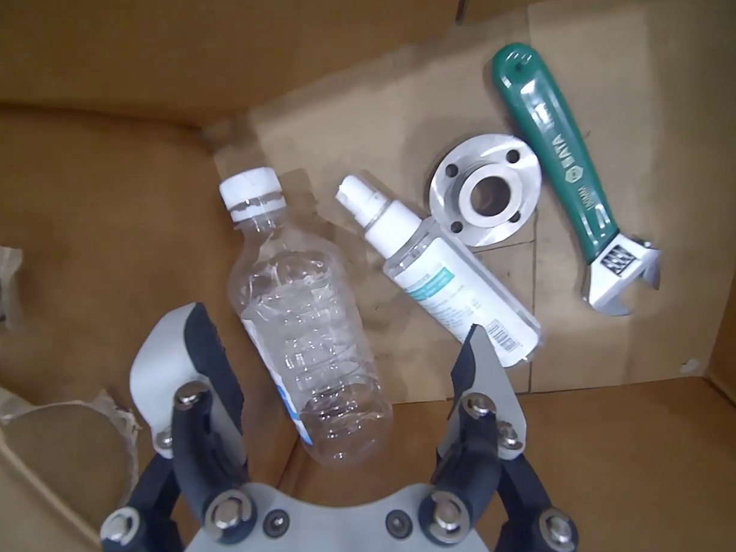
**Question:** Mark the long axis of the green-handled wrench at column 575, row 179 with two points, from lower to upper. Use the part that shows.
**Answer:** column 634, row 312 and column 503, row 47

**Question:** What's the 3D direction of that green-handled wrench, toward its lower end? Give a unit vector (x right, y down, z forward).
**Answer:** (0.61, 0.77, 0.20)

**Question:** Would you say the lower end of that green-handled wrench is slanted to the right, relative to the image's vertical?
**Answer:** yep

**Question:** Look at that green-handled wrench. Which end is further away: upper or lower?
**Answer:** the lower end

